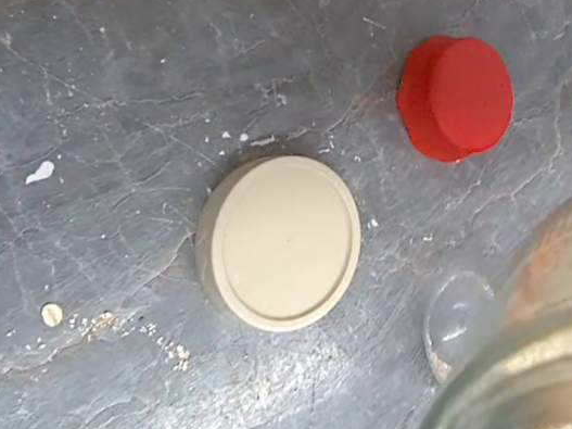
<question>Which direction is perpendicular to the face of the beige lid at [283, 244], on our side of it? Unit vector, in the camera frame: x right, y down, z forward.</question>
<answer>(0.46, 0.03, -0.89)</answer>
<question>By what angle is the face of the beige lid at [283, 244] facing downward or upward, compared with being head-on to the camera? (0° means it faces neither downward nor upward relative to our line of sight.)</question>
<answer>down by 4 deg</answer>
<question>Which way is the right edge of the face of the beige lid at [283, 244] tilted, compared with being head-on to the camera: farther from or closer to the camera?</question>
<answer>farther</answer>
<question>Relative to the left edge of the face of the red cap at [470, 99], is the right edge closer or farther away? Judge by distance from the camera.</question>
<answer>farther away</answer>
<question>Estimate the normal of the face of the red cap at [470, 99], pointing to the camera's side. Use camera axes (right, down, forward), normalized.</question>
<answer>(0.41, 0.06, -0.91)</answer>
